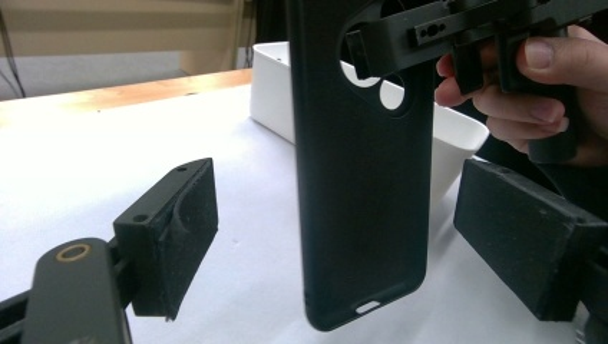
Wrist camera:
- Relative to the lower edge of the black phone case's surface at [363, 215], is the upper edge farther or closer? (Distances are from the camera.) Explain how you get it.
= Normal (right, down, forward): (0.41, 0.23, -0.88)
Result: Closer
